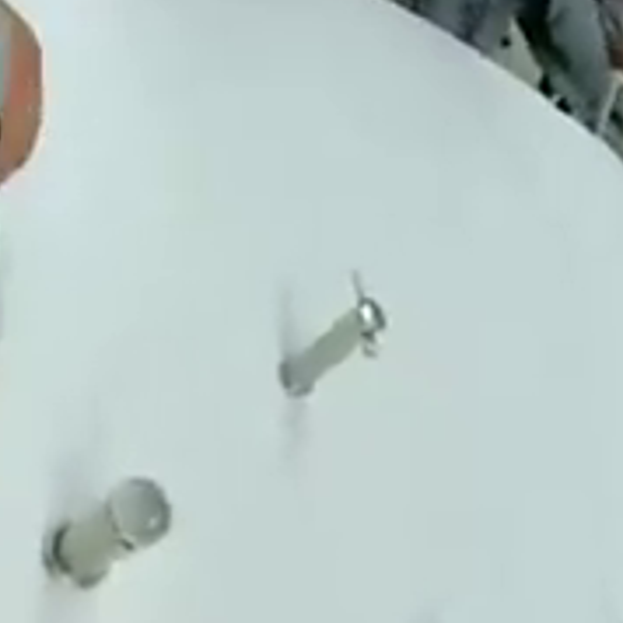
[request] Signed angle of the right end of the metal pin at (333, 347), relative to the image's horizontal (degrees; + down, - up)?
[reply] -37
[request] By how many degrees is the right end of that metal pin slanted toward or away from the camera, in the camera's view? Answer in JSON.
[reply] {"direction": "toward", "degrees": 44}
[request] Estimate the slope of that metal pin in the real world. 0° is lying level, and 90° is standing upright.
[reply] 89 deg
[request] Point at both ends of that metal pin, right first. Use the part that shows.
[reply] (383, 309) and (282, 384)
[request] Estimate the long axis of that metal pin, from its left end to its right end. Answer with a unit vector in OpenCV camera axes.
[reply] [0.57, -0.46, -0.68]
